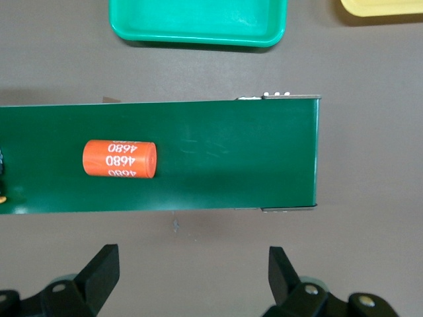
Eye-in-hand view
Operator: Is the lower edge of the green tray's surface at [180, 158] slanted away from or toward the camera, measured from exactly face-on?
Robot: Away.
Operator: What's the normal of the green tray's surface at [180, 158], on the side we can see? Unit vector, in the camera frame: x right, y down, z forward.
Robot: (0.01, 0.14, -0.99)
